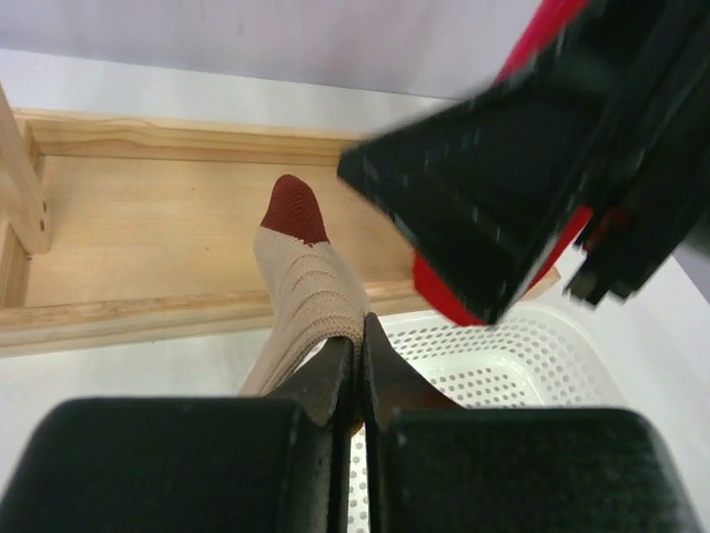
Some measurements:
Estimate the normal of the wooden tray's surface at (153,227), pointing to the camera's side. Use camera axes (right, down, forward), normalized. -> [0.30, -0.54, -0.78]
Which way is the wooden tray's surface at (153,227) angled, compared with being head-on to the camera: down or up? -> Up
